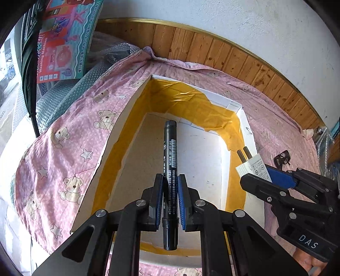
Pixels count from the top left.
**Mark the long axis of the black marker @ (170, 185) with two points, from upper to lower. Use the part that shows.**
(171, 120) and (169, 250)

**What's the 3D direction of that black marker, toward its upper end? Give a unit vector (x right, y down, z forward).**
[0.01, -0.95, 0.31]

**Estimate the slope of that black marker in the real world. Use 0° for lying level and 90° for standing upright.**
17 degrees

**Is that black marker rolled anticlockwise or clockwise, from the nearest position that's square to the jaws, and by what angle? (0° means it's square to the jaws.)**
1 degree clockwise

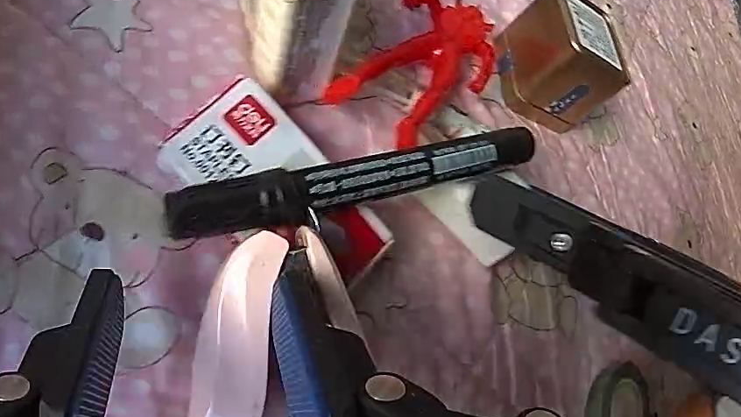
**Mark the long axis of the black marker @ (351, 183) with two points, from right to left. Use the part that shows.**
(534, 142) and (165, 218)

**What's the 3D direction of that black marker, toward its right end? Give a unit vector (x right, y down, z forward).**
[0.82, -0.19, 0.53]

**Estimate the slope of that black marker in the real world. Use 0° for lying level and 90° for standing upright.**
4 degrees

